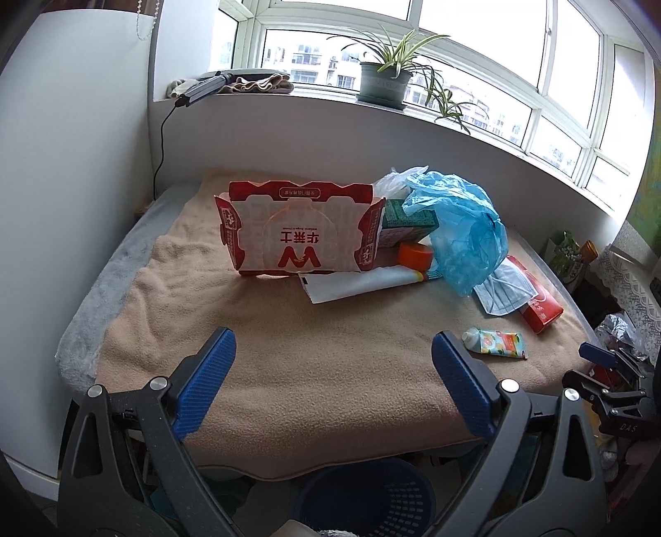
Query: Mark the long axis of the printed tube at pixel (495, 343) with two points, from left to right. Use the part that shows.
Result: (461, 338) and (529, 348)
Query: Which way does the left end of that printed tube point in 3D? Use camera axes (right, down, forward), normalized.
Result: [-0.96, -0.26, -0.10]
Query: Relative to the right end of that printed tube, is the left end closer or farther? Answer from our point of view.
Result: closer
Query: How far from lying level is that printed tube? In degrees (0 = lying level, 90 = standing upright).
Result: 9 degrees
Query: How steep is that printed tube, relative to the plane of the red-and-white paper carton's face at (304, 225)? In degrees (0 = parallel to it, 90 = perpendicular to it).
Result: 7 degrees
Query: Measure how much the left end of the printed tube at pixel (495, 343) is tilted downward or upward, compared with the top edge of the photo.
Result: upward by 8 degrees
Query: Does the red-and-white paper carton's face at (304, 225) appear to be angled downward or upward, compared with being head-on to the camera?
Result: downward
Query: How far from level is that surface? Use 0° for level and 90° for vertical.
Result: 77 degrees
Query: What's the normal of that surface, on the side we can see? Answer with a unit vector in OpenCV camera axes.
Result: [0.09, 0.49, -0.87]
